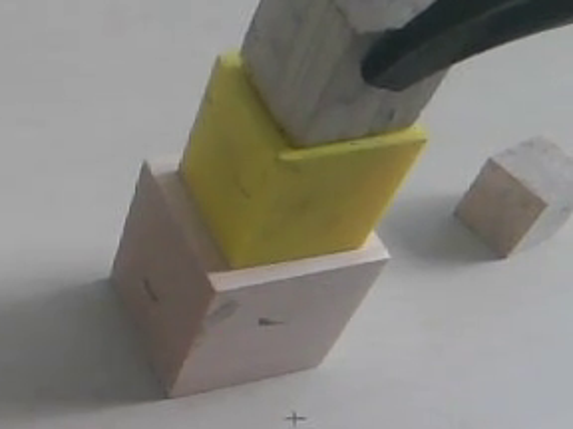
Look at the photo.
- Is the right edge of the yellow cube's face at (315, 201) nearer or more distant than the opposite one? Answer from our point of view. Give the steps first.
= Normal (right, down, forward): (0.41, 0.70, -0.59)
Result: More distant.
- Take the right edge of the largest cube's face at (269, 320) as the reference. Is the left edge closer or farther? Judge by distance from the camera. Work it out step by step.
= Normal (right, down, forward): (0.44, 0.71, -0.55)
Result: Closer.
